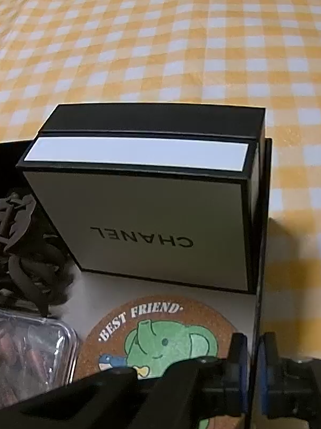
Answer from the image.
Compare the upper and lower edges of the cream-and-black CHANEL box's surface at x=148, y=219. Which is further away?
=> the lower edge
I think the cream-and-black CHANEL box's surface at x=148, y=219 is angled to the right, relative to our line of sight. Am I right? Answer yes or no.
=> no
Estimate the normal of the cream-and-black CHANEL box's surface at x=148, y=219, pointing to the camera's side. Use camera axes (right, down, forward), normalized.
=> (-0.28, 0.75, -0.60)
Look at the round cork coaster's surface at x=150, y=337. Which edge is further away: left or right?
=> the left edge
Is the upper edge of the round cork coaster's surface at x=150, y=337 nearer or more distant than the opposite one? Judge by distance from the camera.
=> more distant
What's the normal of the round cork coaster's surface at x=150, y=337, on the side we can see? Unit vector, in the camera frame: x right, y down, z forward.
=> (-0.22, -0.60, -0.77)
